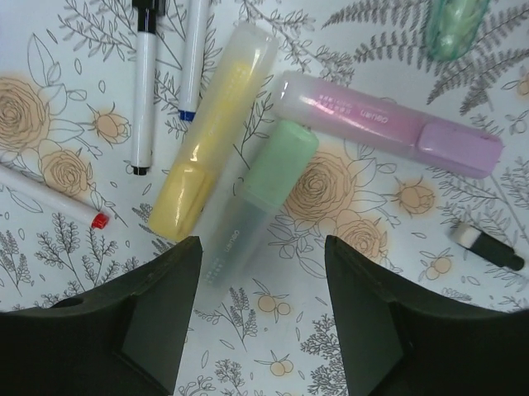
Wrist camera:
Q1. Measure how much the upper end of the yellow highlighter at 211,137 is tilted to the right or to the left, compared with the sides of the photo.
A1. right by 24°

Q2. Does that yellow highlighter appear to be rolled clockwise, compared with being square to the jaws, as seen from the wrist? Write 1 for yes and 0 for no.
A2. 1

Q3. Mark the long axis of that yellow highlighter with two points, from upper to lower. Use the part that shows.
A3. 260,28 and 167,239

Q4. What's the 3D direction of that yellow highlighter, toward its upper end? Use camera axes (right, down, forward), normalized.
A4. x=0.43, y=-0.89, z=-0.13

